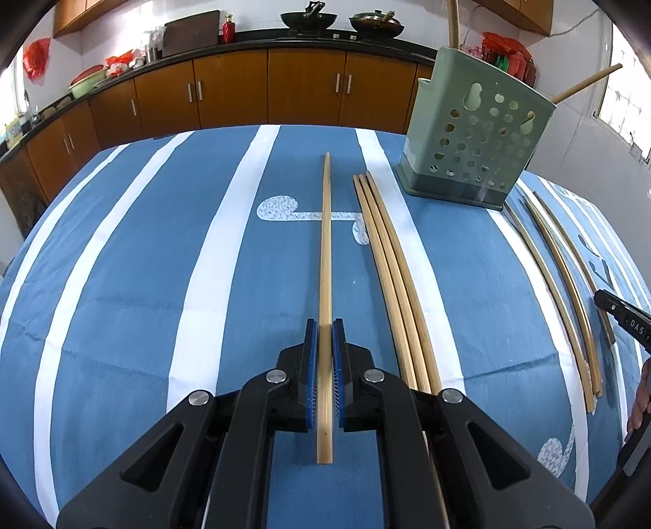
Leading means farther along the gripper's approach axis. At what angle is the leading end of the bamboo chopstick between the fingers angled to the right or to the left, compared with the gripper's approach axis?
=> To the right by 1 degree.
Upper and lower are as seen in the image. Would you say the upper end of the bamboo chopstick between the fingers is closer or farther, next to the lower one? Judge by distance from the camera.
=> Farther.
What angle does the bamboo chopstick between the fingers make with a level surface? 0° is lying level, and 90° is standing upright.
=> 1 degree.
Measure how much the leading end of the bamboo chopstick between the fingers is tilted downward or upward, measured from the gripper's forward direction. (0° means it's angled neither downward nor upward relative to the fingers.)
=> Upward by 34 degrees.
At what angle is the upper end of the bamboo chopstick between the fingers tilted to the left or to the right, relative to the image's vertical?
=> To the right by 1 degree.
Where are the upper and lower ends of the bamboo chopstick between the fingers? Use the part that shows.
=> (326, 152) and (324, 463)
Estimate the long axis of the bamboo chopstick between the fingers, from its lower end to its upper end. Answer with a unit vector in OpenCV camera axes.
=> [0.01, -0.76, 0.65]
